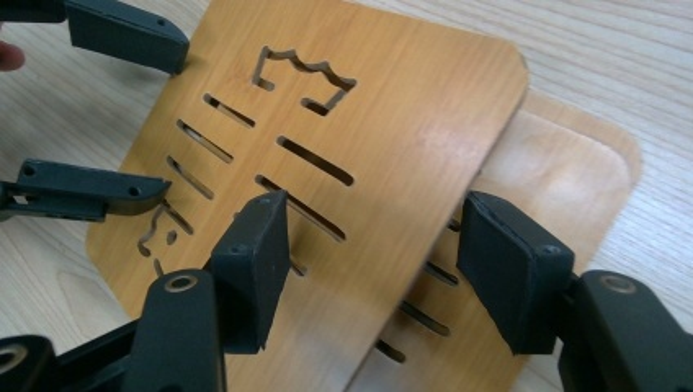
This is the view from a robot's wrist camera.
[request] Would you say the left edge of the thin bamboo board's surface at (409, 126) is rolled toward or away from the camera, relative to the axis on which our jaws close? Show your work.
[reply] Normal (right, down, forward): [-0.41, -0.19, -0.89]
Line between the fingertips: [1.00, 0.01, 0.01]
Result: away from the camera
